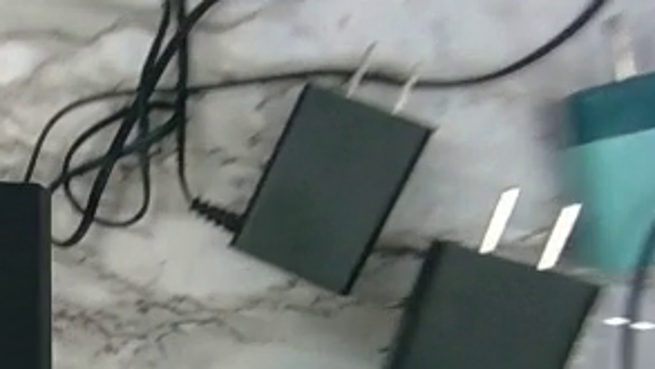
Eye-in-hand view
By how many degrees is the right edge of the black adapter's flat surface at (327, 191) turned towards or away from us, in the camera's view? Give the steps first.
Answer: Normal (right, down, forward): (-0.01, -0.05, -1.00)
Result: 0 degrees.
